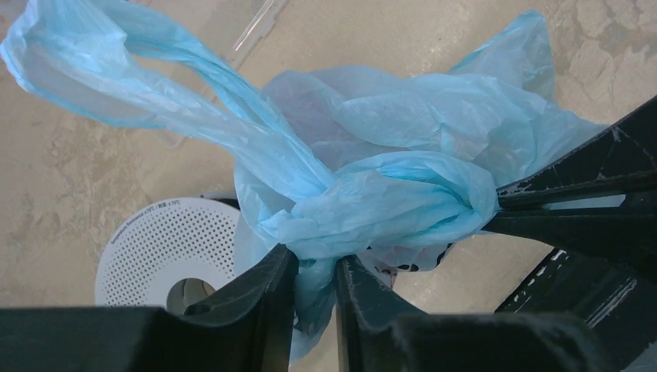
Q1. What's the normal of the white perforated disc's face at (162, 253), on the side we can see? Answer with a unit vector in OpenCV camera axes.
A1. (-0.16, 0.07, -0.99)

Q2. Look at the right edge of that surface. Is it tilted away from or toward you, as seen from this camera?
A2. toward

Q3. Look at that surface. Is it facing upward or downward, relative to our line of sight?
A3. down

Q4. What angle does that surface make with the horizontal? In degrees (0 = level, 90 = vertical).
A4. 0 degrees

